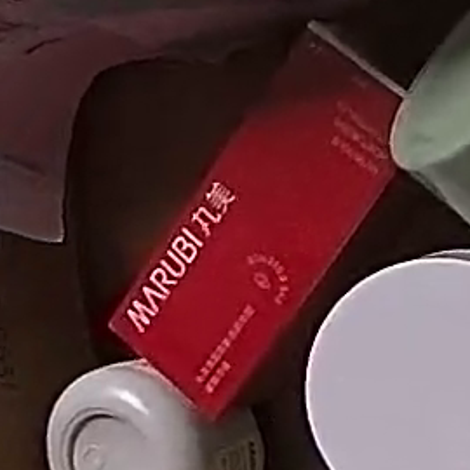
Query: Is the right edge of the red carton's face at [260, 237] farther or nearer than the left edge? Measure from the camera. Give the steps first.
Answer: Normal (right, down, forward): [-0.46, 0.07, -0.89]
Result: nearer
